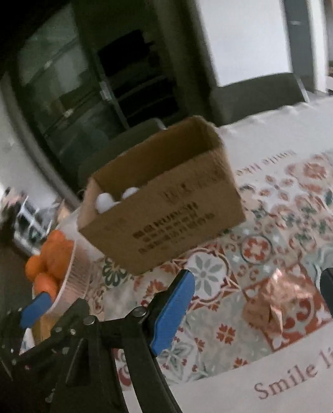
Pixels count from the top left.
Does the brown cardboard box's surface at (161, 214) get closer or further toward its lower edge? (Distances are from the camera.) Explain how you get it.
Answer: Normal (right, down, forward): (0.14, 0.64, -0.75)
Result: further
